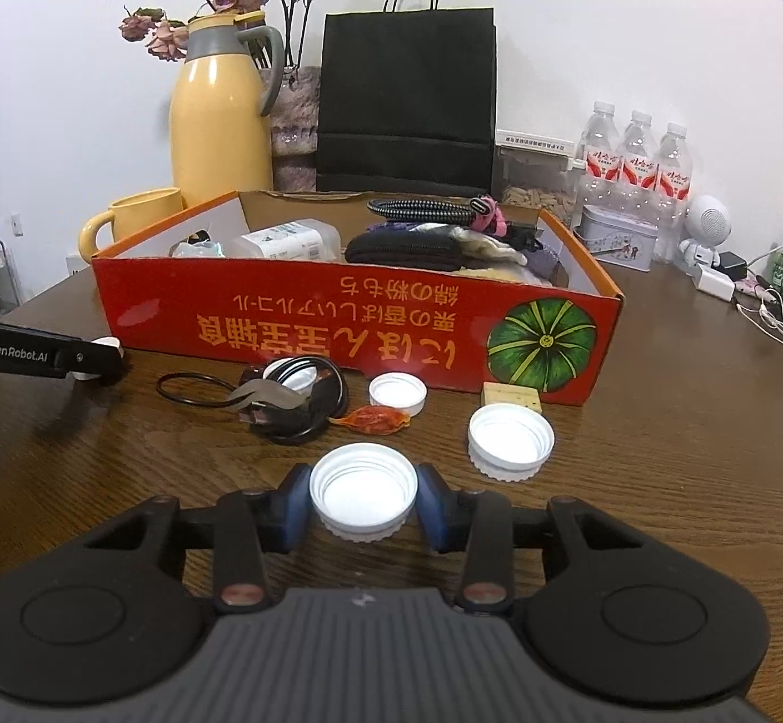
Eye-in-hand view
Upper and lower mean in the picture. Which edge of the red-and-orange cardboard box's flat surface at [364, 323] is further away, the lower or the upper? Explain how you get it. Normal (right, down, forward): x=-0.15, y=0.56, z=-0.81
Result: lower
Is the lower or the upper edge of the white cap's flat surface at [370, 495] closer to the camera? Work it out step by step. Normal (right, down, forward): x=-0.03, y=-0.60, z=-0.80
Result: lower
